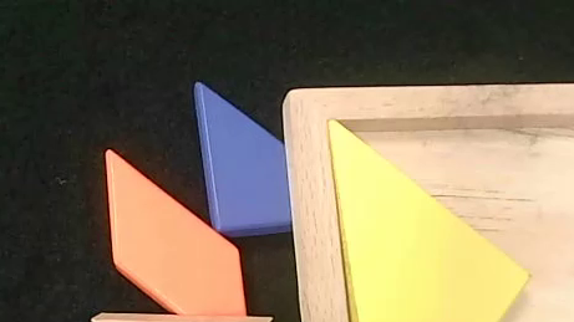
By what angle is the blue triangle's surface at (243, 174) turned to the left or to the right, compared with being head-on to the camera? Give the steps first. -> Normal (right, down, forward): [0.17, -0.44, -0.88]
Result: 7° right
